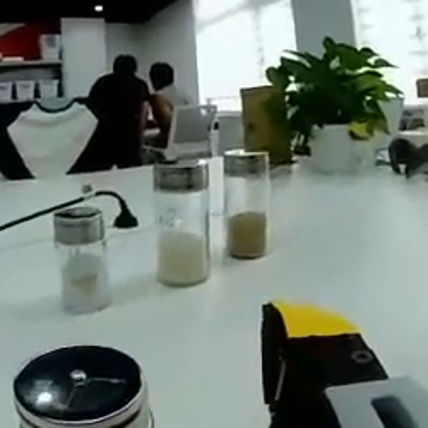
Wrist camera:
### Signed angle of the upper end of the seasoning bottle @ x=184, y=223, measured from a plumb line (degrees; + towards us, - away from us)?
1

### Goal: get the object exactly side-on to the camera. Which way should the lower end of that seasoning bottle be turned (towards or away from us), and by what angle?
turn it 18° towards us

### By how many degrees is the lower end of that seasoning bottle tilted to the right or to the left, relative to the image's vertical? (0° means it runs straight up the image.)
2° right

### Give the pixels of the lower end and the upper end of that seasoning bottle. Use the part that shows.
x=186, y=284 and x=182, y=163

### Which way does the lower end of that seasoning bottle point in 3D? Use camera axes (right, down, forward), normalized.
(0.02, 0.96, 0.29)

